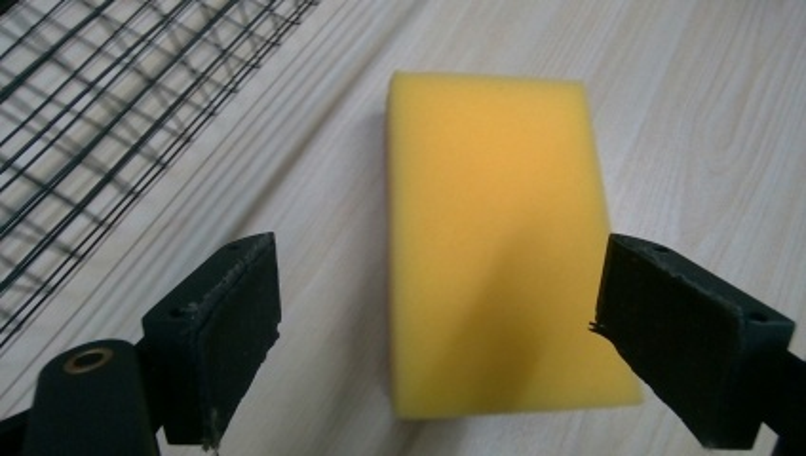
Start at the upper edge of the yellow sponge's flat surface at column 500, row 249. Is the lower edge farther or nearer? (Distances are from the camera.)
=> nearer
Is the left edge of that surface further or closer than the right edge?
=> closer
